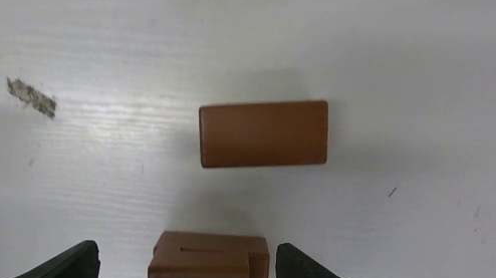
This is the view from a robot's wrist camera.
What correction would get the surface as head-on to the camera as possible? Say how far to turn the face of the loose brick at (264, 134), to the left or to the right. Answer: Turn it to the left by 4 degrees
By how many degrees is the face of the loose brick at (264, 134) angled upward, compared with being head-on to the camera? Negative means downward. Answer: -2
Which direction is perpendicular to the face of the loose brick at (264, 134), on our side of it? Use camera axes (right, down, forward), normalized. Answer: [0.02, 0.04, -1.00]
